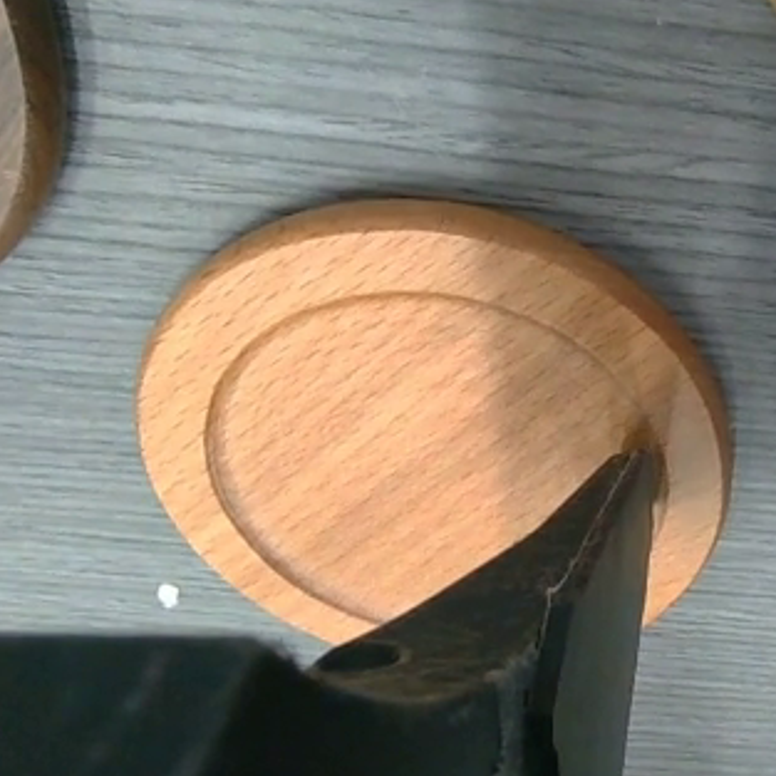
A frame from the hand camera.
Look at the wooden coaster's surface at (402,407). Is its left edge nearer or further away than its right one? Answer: further away
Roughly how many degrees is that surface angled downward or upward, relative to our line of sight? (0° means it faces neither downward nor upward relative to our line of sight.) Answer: 37 deg downward
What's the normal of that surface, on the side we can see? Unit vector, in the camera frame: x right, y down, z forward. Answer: x=-0.23, y=0.58, z=-0.78
